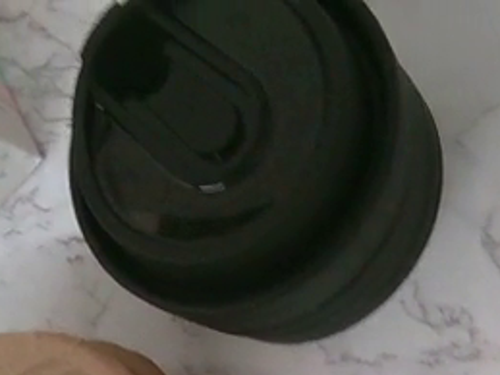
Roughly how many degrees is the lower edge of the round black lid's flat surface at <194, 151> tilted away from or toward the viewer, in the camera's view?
18° toward the viewer.
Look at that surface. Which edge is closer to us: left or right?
The right edge.
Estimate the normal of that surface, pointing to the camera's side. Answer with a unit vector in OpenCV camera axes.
[-0.33, -0.26, -0.91]
